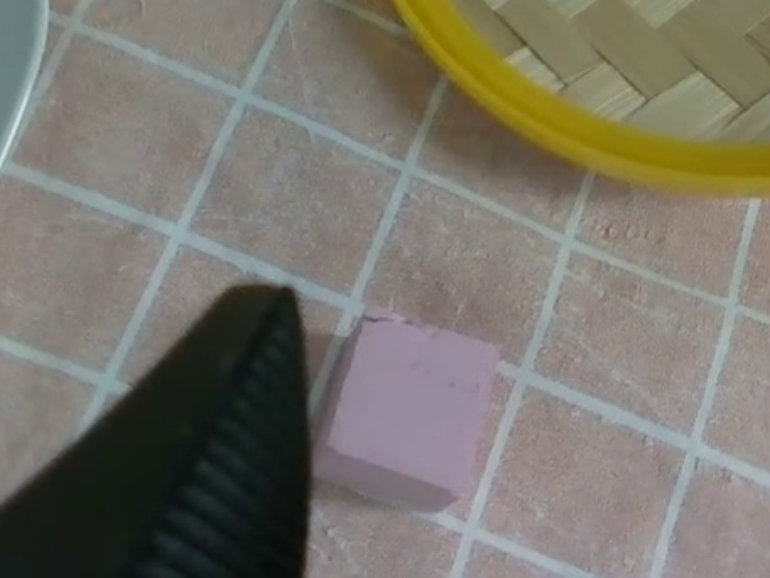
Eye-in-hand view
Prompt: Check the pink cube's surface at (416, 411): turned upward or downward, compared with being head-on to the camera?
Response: up

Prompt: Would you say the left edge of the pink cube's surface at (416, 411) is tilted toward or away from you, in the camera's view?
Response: toward

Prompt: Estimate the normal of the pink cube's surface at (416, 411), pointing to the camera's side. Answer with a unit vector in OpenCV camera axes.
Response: x=0.16, y=-0.27, z=-0.95

